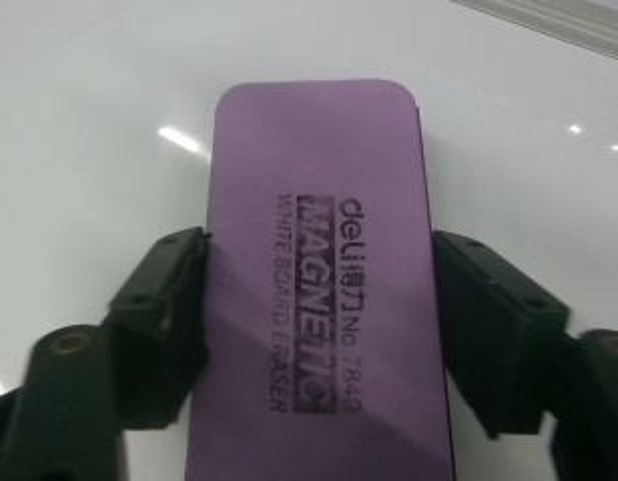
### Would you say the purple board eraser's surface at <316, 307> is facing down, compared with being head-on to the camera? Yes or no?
No.

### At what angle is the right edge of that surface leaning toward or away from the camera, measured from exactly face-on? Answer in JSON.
{"direction": "away", "degrees": 1}

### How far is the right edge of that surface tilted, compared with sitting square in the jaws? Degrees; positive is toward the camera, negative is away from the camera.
5

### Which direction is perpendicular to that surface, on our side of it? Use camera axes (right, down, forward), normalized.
x=0.00, y=-0.31, z=-0.95

